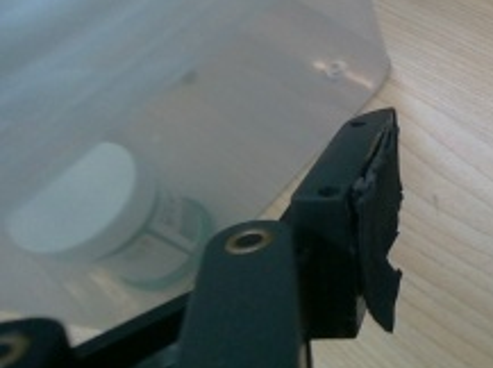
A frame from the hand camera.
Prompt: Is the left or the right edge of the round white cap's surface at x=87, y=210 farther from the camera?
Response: Right.

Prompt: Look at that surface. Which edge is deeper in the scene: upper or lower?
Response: Lower.

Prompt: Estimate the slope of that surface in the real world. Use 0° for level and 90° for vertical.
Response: 86 deg.

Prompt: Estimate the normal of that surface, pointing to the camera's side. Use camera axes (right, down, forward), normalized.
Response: x=0.63, y=0.55, z=-0.55

